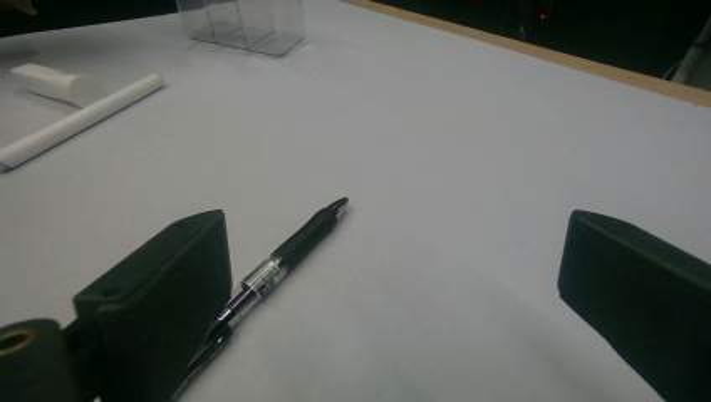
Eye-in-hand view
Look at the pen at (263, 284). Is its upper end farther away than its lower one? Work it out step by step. Ends: upper (343, 195); lower (166, 394)
Axis, lower to upper (right, down, forward): x=0.50, y=-0.60, z=0.62
Result: yes
